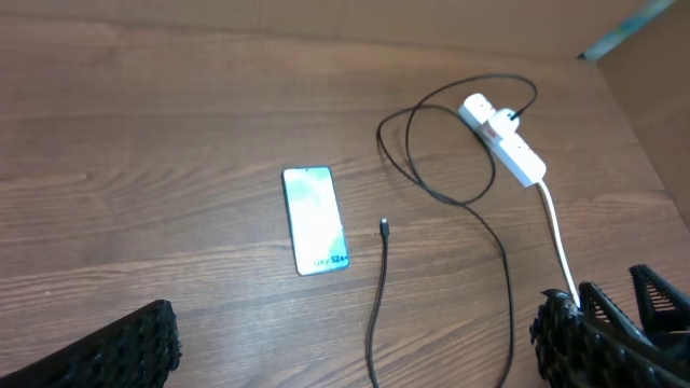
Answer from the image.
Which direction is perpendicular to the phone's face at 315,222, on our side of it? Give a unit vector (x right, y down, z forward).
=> [0.30, -0.36, -0.88]
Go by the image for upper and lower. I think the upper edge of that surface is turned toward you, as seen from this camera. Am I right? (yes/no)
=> no
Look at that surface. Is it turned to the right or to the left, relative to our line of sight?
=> right
